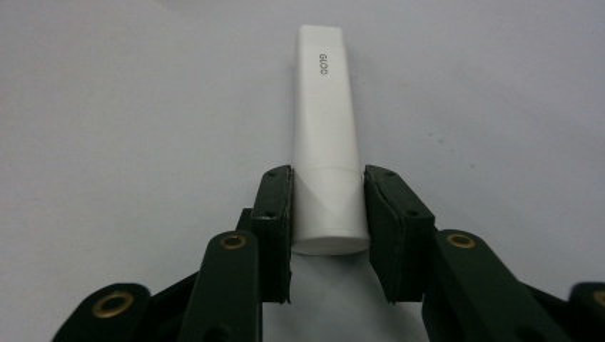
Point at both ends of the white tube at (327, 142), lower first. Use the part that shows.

(333, 254) and (320, 24)

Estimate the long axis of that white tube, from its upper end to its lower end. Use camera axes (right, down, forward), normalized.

x=0.01, y=0.88, z=-0.47

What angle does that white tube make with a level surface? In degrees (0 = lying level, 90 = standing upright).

2 degrees

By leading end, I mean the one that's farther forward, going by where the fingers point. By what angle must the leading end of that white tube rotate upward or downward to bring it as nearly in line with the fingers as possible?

turn it down by 45 degrees

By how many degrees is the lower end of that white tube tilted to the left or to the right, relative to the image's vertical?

right by 3 degrees

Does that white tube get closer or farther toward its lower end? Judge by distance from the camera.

closer

